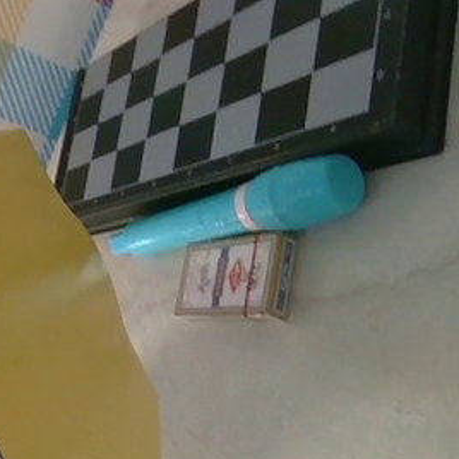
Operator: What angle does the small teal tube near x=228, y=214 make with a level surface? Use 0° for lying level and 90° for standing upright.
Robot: 3°
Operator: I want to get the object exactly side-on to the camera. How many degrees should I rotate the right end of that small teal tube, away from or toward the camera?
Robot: turn it 46° away from the camera
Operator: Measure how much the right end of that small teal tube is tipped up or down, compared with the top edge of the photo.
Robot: 15° up
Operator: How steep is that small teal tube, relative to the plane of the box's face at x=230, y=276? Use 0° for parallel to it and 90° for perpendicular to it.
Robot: 3°
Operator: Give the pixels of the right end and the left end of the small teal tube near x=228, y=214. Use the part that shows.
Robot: x=363, y=177 and x=111, y=247
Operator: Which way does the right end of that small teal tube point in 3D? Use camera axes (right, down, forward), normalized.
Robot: [0.69, -0.17, -0.71]
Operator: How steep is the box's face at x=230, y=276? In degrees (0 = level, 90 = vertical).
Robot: 0°
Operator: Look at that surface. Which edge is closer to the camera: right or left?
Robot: the right edge
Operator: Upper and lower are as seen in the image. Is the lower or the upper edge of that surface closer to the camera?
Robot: the lower edge
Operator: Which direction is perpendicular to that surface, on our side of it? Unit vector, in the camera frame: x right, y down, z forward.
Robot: [-0.68, -0.31, -0.66]
